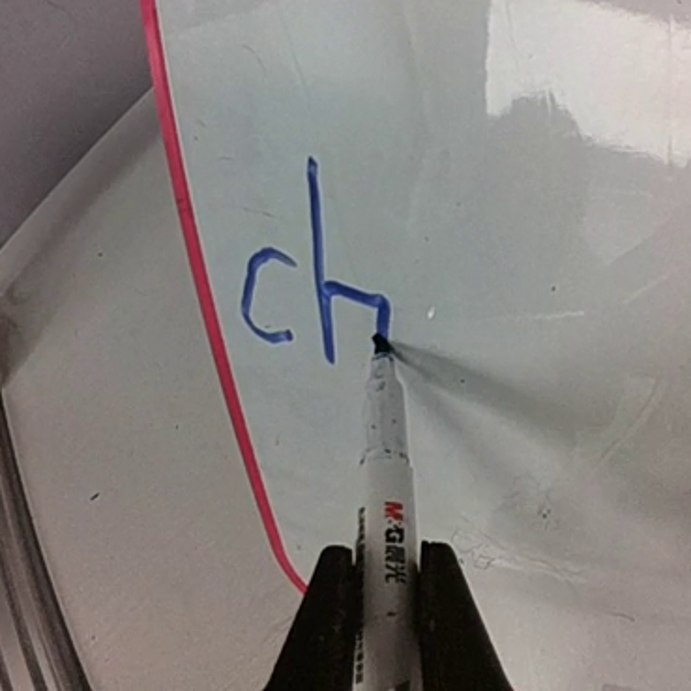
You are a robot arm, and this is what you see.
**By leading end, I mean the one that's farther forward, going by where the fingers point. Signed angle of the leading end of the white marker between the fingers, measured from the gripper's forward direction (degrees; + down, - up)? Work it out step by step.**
Ends: upper [384, 336]; lower [390, 690]
Axis, lower to upper (right, down, forward): [0.04, -0.60, 0.80]
Fingers: [0.06, -0.58, 0.81]
Result: -1

